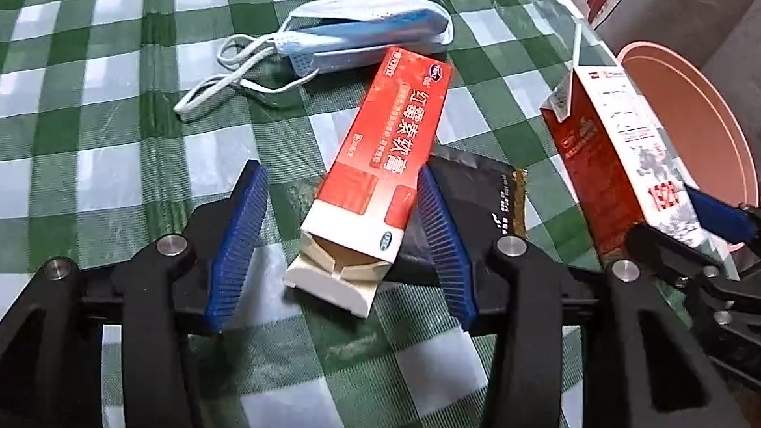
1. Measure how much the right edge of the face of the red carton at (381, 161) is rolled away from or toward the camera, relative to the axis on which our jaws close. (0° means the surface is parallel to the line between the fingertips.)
away by 6°
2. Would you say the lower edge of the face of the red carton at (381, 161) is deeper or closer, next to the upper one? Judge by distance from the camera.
closer
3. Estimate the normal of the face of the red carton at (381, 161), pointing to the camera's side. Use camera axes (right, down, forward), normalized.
[0.19, -0.40, -0.90]
